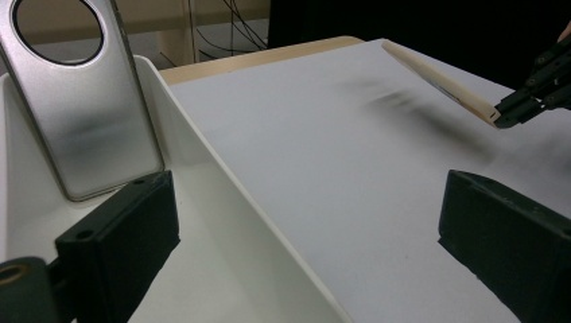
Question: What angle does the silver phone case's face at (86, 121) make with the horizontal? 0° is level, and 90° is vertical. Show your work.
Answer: Normal (right, down, forward): (0.53, 0.21, -0.82)
Up: (0.10, -0.75, -0.65)
Result: 65°.

